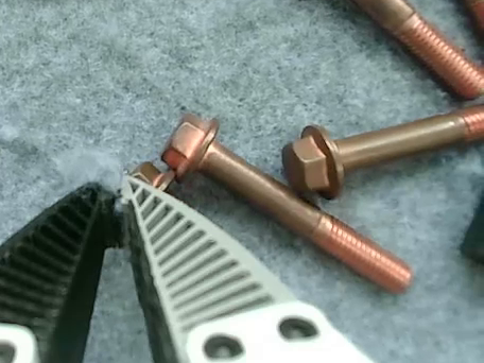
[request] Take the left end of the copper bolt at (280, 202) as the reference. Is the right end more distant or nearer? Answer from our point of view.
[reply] more distant
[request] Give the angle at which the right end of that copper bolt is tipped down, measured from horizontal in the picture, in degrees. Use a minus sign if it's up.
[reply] 33
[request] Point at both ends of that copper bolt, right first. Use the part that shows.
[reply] (408, 286) and (173, 132)
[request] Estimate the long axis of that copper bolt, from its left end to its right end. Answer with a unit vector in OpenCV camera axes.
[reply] x=0.81, y=0.53, z=0.25
